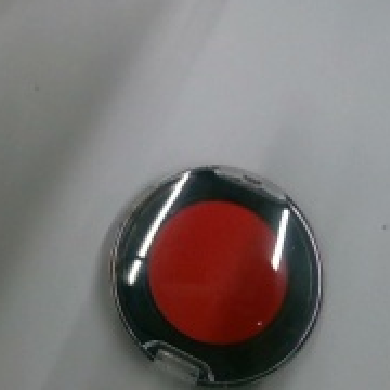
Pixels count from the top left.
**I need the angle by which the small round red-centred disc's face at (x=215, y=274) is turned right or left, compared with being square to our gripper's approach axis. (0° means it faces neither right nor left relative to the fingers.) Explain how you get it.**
Normal (right, down, forward): x=0.07, y=-0.28, z=-0.96
Fingers: x=-0.05, y=-0.43, z=0.90
Result: 2° right

